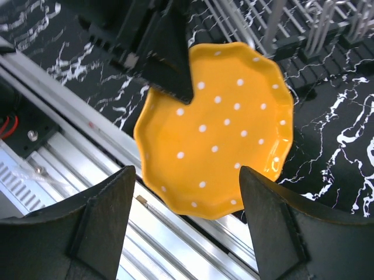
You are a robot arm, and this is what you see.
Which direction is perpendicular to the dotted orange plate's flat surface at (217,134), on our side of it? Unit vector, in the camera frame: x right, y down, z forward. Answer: x=0.35, y=0.17, z=-0.92
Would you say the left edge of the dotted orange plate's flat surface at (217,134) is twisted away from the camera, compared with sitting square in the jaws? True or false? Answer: false
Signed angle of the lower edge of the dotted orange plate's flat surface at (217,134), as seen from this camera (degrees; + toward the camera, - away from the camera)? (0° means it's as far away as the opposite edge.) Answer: -10
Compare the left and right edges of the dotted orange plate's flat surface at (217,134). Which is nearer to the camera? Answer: the left edge
